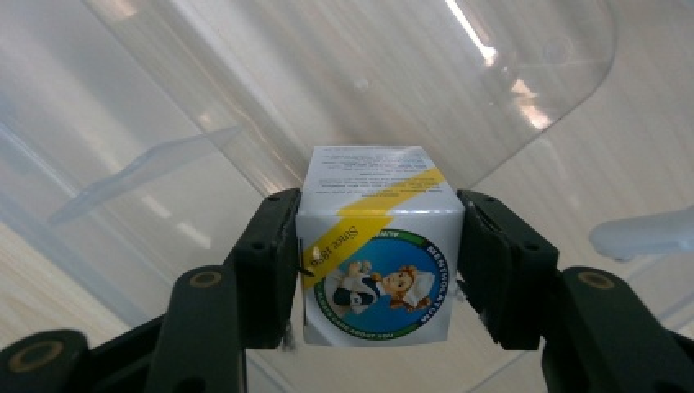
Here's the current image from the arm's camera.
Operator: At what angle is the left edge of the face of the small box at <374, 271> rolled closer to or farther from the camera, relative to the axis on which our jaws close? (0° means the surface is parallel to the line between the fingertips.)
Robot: 2 degrees closer
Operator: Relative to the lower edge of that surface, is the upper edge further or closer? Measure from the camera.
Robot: closer
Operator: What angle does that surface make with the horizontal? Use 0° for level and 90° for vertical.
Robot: 0 degrees
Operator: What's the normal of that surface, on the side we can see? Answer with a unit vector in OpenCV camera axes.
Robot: x=0.04, y=0.28, z=-0.96
